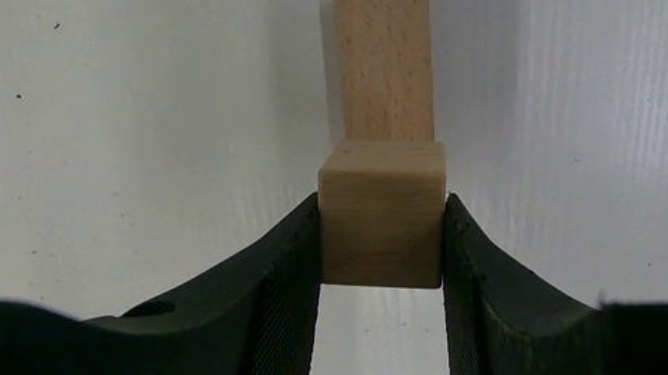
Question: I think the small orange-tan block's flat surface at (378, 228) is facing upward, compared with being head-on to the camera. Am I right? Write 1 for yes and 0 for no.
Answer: 0

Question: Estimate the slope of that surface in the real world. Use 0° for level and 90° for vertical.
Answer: 2°

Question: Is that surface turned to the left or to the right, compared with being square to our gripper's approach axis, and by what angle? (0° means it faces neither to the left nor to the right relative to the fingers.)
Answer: left by 2°

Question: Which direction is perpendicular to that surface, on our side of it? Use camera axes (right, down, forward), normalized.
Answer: x=-0.15, y=0.33, z=-0.93

